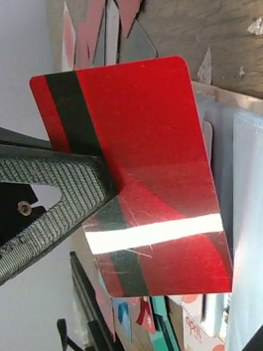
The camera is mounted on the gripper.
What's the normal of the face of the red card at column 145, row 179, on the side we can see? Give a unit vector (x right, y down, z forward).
x=-0.47, y=0.30, z=-0.83
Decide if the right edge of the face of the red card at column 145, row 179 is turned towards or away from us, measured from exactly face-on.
towards
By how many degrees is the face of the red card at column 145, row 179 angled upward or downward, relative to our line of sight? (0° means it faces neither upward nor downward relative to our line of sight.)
20° down
